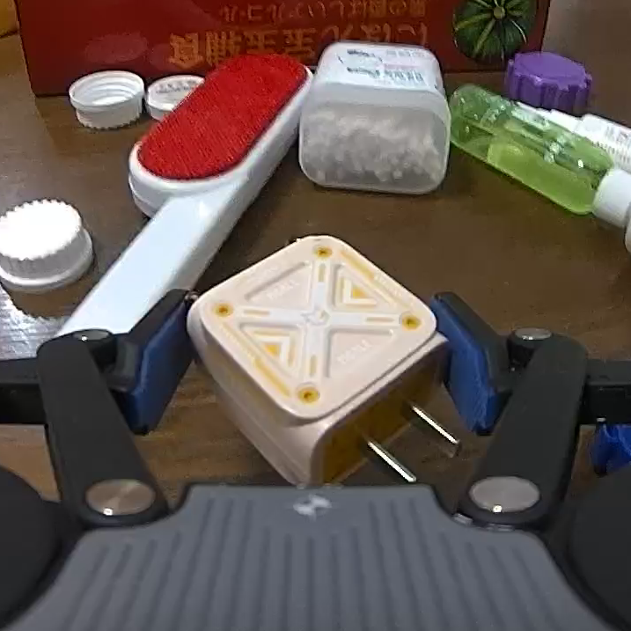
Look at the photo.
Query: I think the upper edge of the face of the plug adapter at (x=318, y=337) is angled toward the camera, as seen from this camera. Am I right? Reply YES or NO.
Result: NO
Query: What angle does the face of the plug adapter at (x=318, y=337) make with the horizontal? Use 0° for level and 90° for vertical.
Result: 3 degrees
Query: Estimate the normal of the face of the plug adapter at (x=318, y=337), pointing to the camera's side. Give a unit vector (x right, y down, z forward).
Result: x=0.00, y=-0.67, z=-0.75
